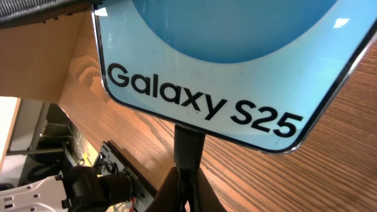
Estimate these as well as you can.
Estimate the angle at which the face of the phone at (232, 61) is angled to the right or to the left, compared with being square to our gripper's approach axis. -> To the left by 18 deg
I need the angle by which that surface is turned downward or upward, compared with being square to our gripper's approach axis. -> Downward by 5 deg
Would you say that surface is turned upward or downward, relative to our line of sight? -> Downward
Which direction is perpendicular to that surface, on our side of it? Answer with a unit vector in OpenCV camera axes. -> x=-0.30, y=0.47, z=-0.83
